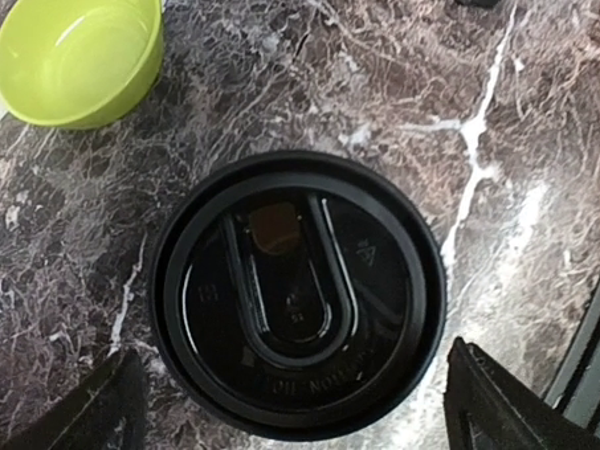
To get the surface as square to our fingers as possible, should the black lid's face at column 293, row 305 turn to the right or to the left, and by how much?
Turn it right by 1°

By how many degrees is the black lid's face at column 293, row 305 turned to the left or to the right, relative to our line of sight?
Left by 1°

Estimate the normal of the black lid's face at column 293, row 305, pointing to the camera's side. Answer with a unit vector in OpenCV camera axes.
(0.00, -0.12, -0.99)

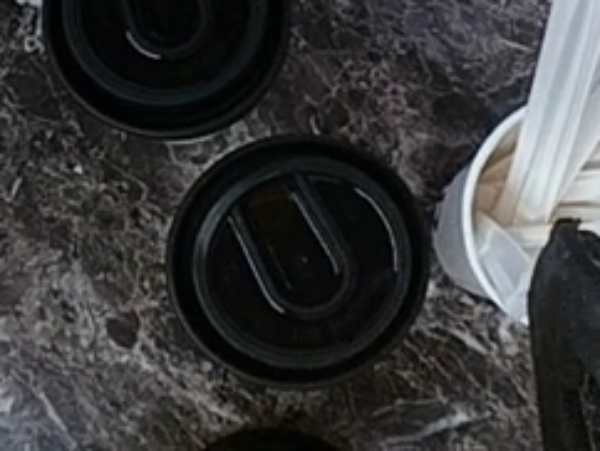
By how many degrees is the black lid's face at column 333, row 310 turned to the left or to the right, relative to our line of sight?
Right by 8°

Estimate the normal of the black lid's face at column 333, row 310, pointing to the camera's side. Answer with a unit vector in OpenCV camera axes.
(0.10, -0.05, -0.99)

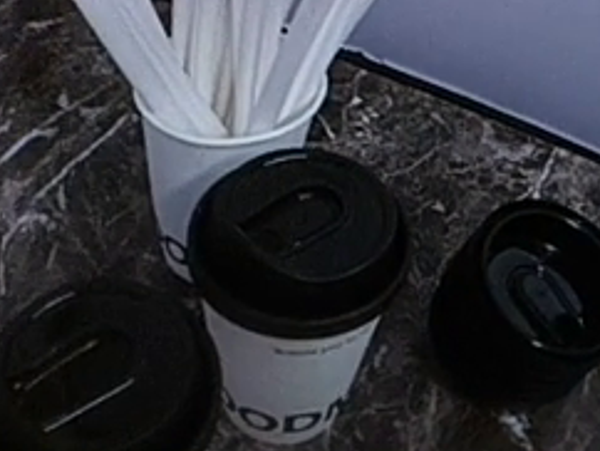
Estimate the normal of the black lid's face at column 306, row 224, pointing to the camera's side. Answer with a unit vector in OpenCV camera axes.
(0.10, -0.70, -0.71)

